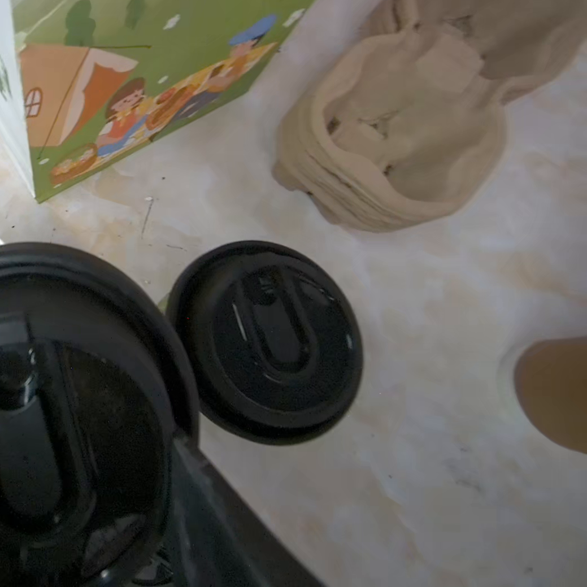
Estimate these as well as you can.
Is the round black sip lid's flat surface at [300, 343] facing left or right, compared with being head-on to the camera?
Right
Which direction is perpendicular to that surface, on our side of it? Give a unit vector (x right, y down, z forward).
x=0.52, y=-0.08, z=-0.85
